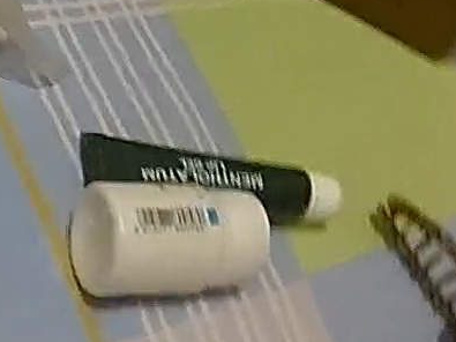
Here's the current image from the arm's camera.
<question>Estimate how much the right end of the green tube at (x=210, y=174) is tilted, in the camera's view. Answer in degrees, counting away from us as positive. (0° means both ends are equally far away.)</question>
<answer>21</answer>
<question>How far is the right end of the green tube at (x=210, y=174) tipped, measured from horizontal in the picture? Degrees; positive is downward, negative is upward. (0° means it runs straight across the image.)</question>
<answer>11</answer>
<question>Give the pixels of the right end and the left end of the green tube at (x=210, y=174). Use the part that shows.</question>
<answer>(x=341, y=200) and (x=78, y=148)</answer>
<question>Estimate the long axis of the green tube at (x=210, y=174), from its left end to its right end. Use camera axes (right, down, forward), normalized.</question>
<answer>x=0.91, y=0.18, z=0.36</answer>
